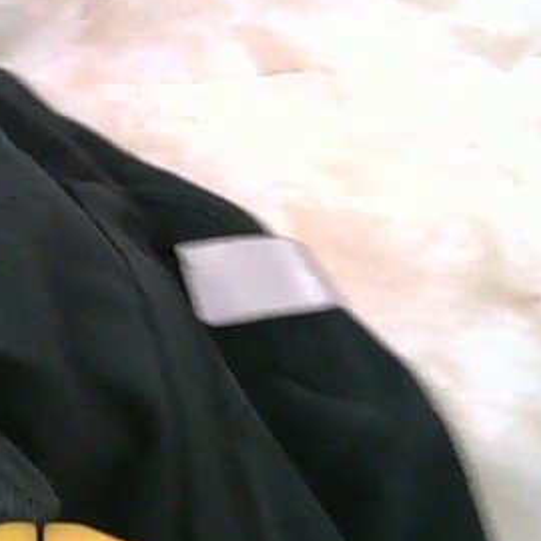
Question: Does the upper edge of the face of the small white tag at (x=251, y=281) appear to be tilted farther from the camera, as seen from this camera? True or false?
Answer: True.

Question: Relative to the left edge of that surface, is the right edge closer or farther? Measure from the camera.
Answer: Farther.

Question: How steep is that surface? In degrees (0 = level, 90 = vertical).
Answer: 12 degrees.

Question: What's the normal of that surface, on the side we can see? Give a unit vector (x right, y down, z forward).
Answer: x=0.25, y=-0.67, z=-0.70

